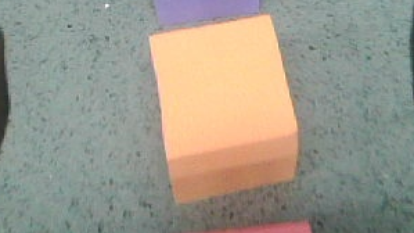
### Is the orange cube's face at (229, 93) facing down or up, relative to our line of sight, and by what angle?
24° up

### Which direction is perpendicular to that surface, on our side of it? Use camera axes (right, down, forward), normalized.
x=-0.03, y=-0.38, z=-0.92

